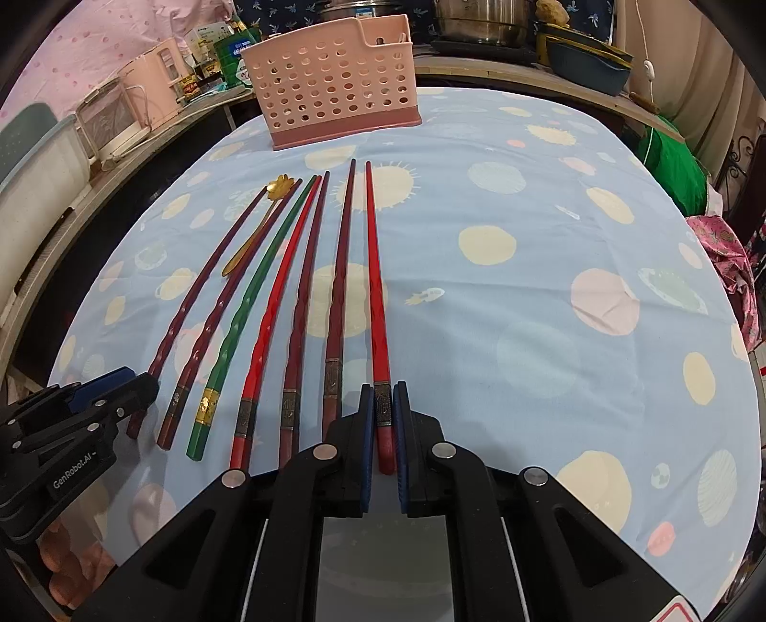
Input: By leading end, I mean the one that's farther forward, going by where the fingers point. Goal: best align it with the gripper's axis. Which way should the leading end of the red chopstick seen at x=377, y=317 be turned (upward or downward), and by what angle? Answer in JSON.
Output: {"turn": "down", "degrees": 40}
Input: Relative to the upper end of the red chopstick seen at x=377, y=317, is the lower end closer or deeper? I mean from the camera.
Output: Closer.
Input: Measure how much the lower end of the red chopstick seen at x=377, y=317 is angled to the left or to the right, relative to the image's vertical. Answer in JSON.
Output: {"direction": "right", "degrees": 4}
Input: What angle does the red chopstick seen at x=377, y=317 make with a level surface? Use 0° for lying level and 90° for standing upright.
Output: 2 deg.
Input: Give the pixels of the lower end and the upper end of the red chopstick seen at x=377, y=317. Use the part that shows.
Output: x=388, y=474 and x=368, y=161
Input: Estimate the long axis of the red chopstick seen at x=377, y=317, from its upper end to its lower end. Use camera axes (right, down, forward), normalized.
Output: (0.06, 0.80, -0.60)
